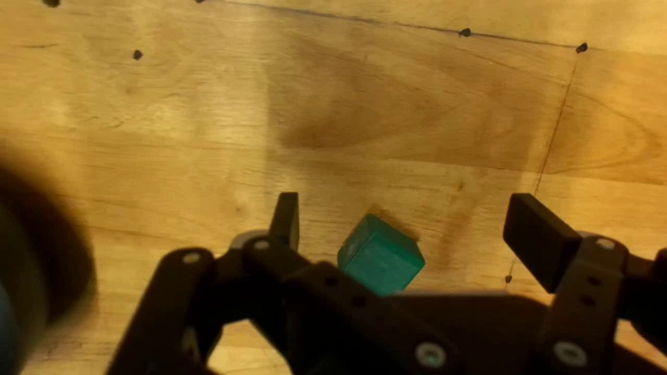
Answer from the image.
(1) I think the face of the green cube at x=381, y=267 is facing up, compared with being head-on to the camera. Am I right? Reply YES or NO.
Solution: NO
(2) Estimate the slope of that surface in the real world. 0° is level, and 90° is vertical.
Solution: 5 degrees
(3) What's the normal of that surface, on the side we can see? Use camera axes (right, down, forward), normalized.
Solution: x=-0.05, y=0.27, z=-0.96
